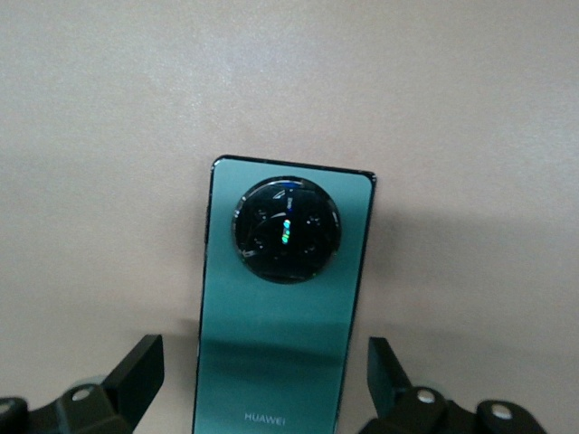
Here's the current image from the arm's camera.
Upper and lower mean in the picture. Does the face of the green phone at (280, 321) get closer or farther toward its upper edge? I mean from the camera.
Closer

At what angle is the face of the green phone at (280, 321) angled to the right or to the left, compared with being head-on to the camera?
3 degrees left

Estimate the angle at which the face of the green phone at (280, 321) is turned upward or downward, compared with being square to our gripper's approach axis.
2 degrees down

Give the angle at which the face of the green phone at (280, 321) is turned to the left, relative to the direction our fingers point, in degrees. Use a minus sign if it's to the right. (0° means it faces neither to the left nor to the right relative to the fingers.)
1

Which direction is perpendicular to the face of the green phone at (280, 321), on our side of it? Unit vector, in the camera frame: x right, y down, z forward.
x=-0.02, y=0.14, z=-0.99

